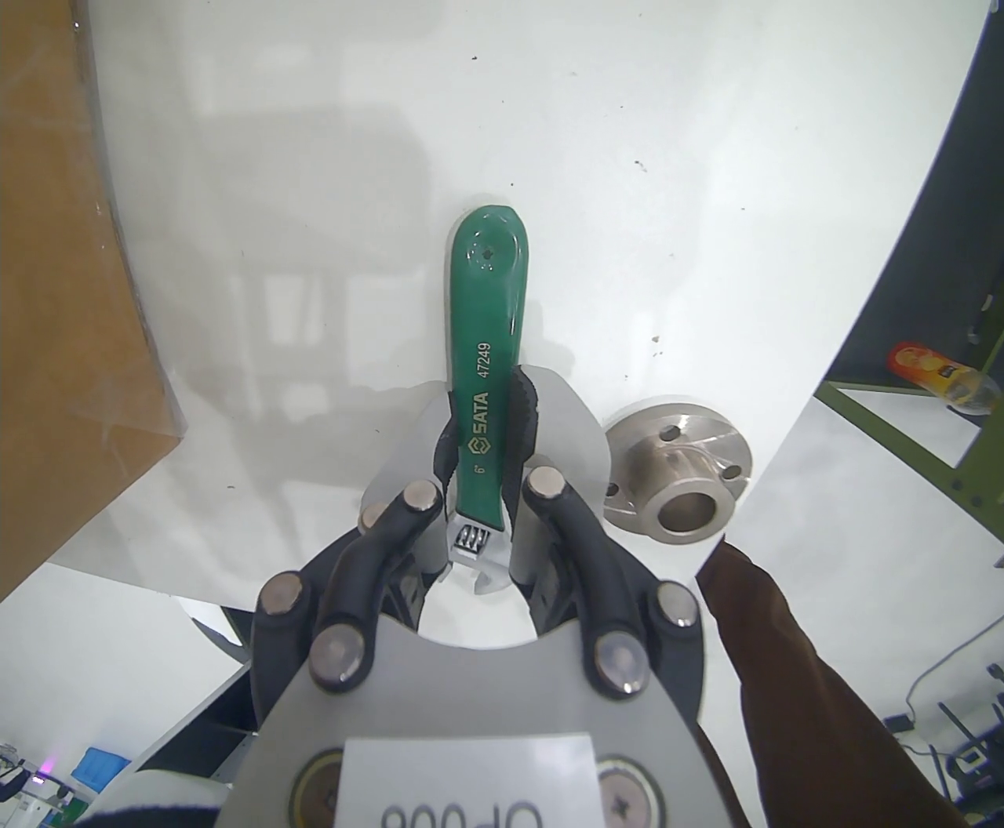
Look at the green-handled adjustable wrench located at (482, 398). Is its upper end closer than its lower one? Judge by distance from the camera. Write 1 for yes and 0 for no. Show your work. Ends: upper (489, 205); lower (473, 591)
Axis, lower to upper (right, down, forward): x=0.06, y=-0.89, z=-0.46
Result: 1
